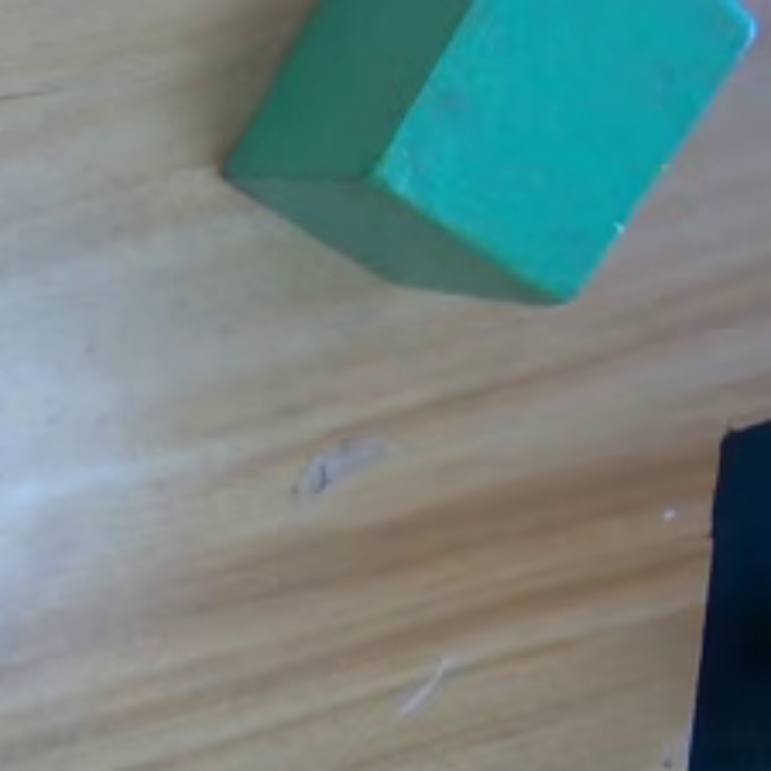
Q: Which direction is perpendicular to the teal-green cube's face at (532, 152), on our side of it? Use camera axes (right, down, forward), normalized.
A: (0.54, 0.17, -0.82)
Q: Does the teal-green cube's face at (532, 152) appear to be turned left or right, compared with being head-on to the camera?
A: Right.
